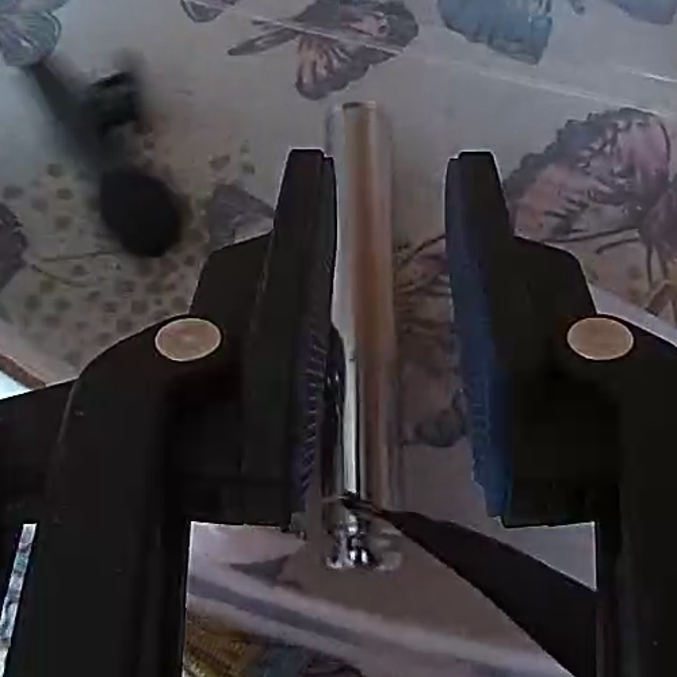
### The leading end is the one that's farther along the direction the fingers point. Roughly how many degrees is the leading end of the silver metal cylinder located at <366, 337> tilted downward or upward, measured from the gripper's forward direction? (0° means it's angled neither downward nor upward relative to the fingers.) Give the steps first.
Ends: upper <364, 102>; lower <370, 569>
Axis, lower to upper (right, down, forward): (0.01, -0.93, 0.38)
Fingers: (0.05, -0.64, 0.77)
Result: 28 degrees upward

